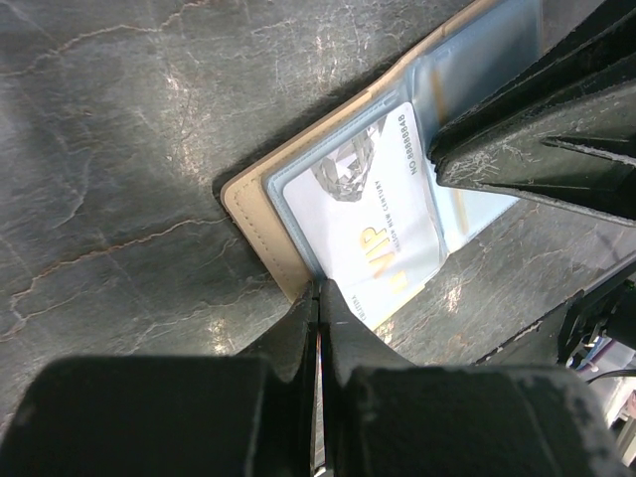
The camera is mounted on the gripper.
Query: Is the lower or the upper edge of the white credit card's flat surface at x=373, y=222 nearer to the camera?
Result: Upper
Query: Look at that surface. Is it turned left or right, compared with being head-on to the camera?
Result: Right
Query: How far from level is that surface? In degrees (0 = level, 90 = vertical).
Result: 2 degrees
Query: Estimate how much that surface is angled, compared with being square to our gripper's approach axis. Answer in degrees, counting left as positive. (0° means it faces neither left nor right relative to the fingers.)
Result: -35
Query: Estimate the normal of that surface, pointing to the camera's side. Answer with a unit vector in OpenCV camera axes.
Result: (0.54, 0.36, -0.76)
